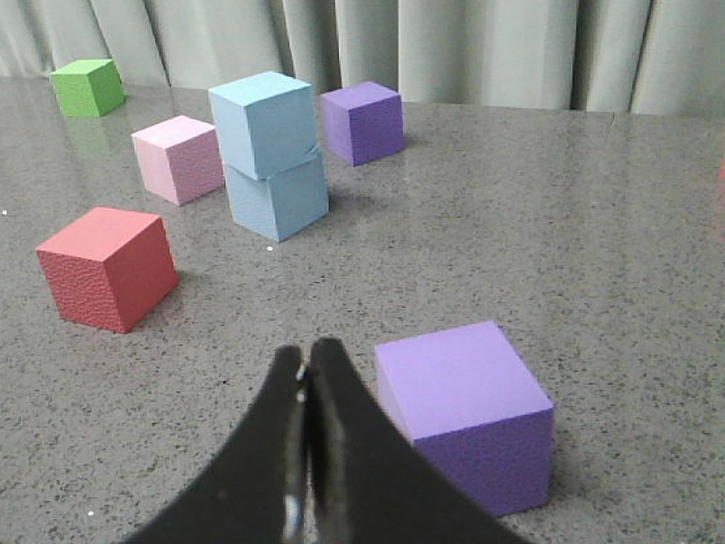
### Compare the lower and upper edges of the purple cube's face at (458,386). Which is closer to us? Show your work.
Normal (right, down, forward): (-0.08, -0.82, -0.57)
Result: Lower.

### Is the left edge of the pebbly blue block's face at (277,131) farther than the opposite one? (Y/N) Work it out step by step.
Normal (right, down, forward): (0.63, 0.41, -0.66)
Result: N

